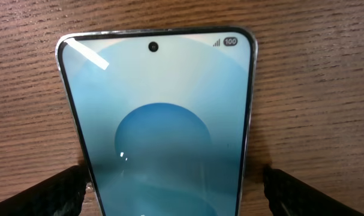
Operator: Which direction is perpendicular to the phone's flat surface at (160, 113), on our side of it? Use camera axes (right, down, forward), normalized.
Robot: (0.02, 0.35, -0.93)
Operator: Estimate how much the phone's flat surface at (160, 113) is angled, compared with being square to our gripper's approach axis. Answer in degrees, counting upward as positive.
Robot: 5
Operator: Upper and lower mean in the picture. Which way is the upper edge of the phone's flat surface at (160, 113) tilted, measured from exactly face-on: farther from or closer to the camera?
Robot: closer
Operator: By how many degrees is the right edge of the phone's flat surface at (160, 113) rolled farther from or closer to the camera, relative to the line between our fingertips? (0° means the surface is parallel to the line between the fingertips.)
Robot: 1° farther
